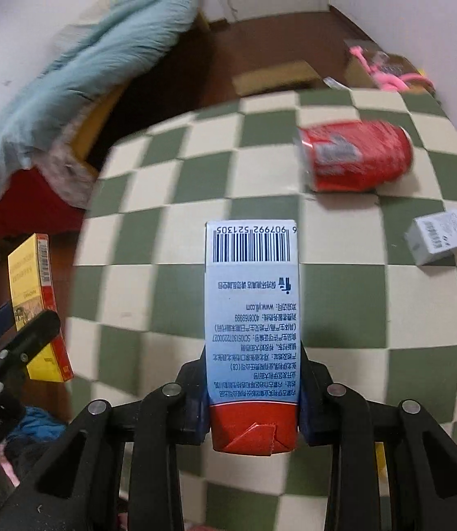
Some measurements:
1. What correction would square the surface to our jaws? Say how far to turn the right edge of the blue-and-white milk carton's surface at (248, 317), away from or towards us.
turn it away from us by 3 deg
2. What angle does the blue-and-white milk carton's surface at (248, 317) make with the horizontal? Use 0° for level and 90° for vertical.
16 deg
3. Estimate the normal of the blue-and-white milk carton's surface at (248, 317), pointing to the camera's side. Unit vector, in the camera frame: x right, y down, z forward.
[-0.14, -0.11, -0.98]
